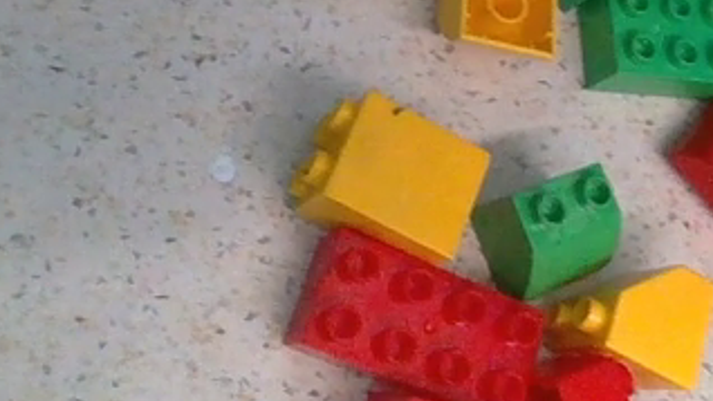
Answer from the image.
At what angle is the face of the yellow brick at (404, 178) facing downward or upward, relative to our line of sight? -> up by 11 degrees
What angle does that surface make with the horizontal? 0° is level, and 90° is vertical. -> 1 degree
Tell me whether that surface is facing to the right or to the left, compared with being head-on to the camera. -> right
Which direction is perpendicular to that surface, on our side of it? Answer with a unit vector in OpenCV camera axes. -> (0.32, -0.15, -0.94)
